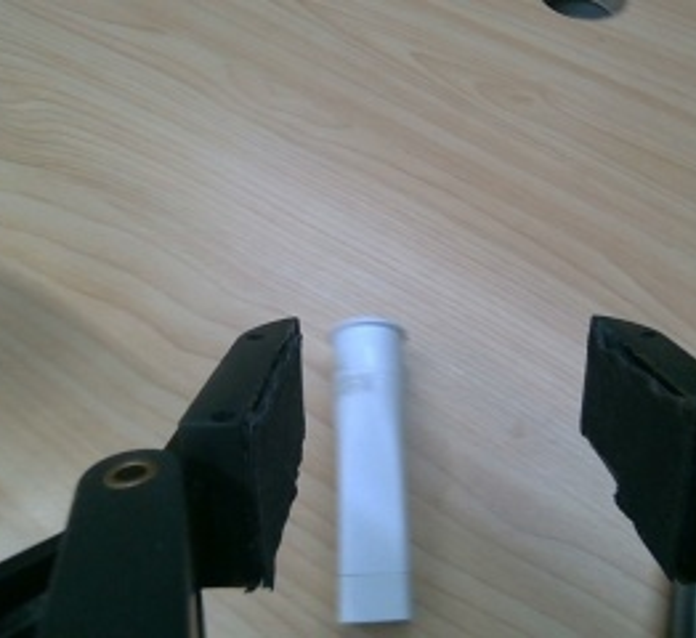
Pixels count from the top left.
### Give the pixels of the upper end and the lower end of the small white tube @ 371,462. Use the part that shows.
364,319 and 378,622

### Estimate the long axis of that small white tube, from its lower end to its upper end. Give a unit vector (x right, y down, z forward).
[-0.03, -0.90, 0.43]

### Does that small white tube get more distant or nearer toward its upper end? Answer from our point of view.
More distant

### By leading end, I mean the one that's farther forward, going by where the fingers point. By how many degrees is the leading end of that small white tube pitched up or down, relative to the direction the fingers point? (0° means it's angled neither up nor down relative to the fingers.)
Up by 47°

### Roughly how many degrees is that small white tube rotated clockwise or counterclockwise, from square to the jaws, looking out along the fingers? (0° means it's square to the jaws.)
Counterclockwise by 5°

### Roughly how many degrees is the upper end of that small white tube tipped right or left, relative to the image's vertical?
Left by 3°

